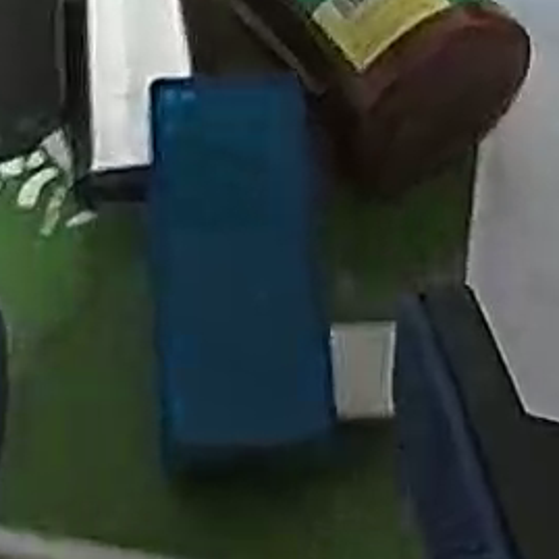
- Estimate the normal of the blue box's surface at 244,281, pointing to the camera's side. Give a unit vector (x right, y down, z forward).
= [-0.02, -0.36, -0.93]
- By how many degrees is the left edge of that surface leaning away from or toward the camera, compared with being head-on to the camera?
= Away by 3°
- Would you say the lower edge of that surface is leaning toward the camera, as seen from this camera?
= Yes
